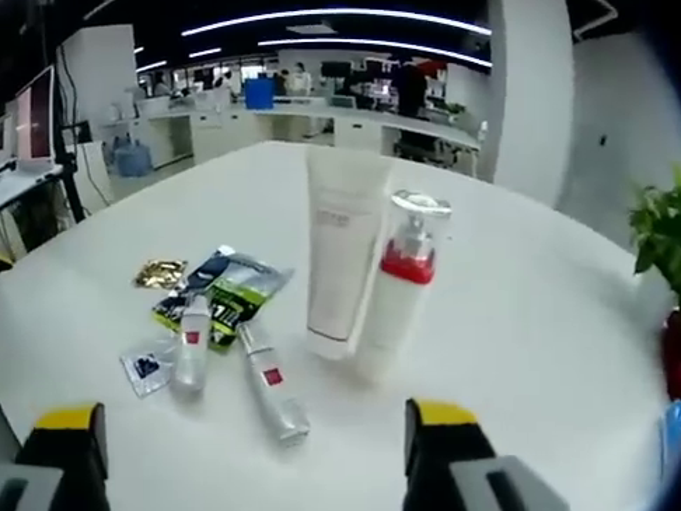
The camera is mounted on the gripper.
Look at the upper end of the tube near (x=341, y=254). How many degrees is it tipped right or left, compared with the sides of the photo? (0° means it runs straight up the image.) 7° right
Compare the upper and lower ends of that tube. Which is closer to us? upper
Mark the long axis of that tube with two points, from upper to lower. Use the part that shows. (x=349, y=149) and (x=325, y=358)
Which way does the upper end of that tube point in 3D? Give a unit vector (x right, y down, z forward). [0.11, -0.87, -0.48]
